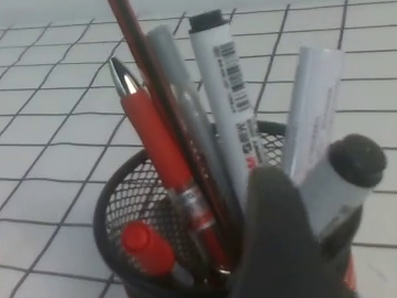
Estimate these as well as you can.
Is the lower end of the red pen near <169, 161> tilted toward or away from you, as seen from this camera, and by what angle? Away from me by 3 deg.
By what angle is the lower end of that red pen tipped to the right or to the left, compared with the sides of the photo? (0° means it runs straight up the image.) To the right by 29 deg.
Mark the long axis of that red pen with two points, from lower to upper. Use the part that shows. <229, 270> and <112, 58>
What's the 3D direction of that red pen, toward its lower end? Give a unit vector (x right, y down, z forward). (0.48, 0.87, 0.06)
